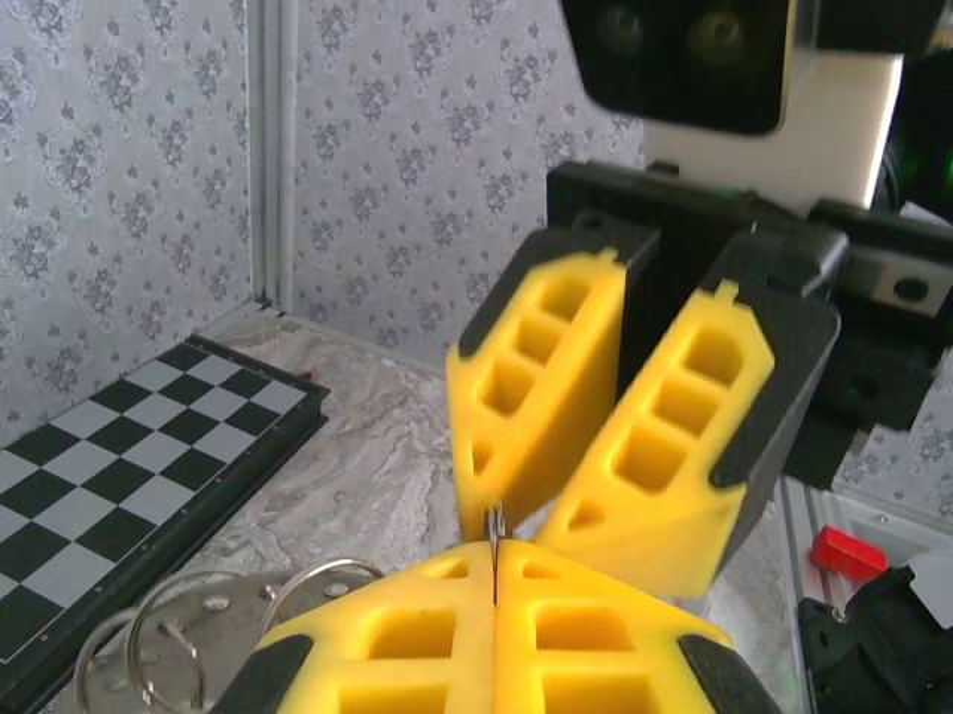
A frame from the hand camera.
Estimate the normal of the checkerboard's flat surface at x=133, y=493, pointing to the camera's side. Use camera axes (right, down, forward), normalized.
x=0.19, y=-0.81, z=-0.55
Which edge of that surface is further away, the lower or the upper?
upper
